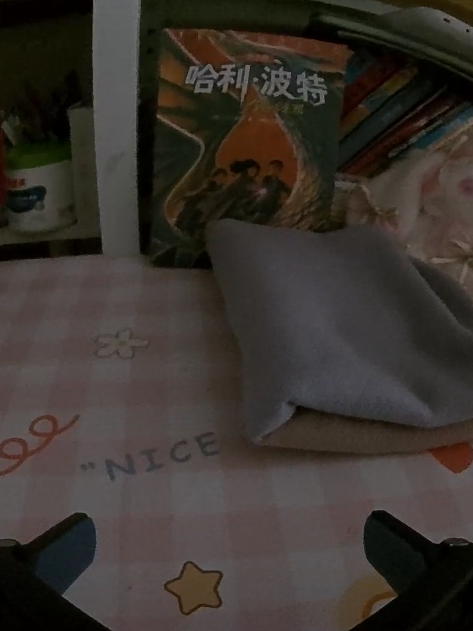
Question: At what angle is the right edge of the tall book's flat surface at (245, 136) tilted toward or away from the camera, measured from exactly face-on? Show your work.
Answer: Normal (right, down, forward): [-0.05, 0.32, -0.95]
Result: Toward by 2°.

